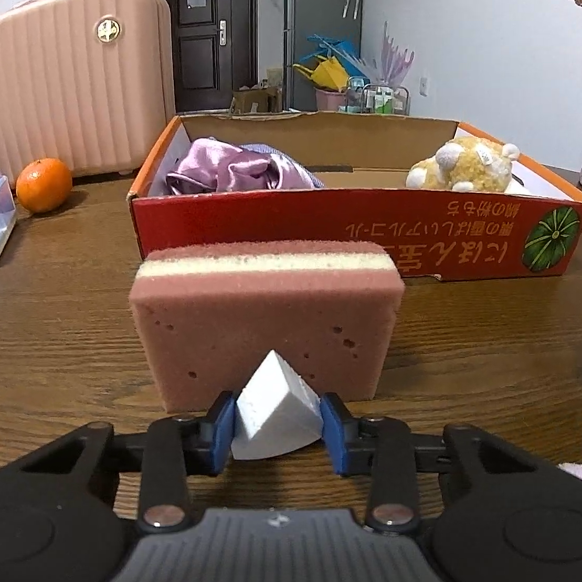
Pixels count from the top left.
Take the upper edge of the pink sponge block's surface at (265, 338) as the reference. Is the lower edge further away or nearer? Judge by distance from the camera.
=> further away
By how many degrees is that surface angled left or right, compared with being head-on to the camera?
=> 5 deg right
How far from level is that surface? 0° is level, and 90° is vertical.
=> 89 deg
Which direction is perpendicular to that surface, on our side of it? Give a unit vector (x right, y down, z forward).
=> (0.11, 0.59, -0.80)
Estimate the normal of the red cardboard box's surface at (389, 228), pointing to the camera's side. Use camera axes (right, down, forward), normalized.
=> (0.15, 0.64, -0.75)
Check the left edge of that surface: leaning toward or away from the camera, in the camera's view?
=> toward the camera
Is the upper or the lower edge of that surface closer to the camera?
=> the upper edge
